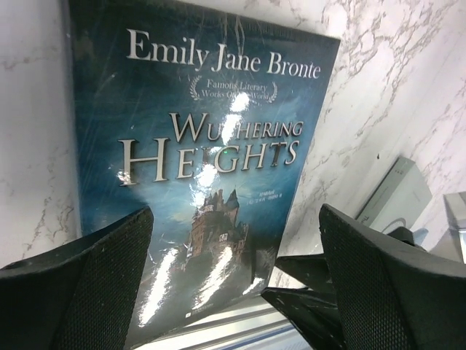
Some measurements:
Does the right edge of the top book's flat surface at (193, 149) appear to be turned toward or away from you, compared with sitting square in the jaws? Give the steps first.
Normal (right, down, forward): (0.55, 0.44, -0.71)
Line between the fingertips: (1.00, -0.01, -0.02)
Result: away from me
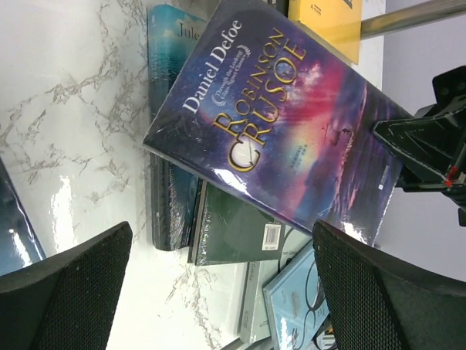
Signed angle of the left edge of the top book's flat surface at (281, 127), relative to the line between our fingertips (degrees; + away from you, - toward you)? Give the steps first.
Normal (right, down, forward): (0.36, -0.08, -0.93)
Line between the fingertips: (1.00, 0.00, 0.03)
Result: -20
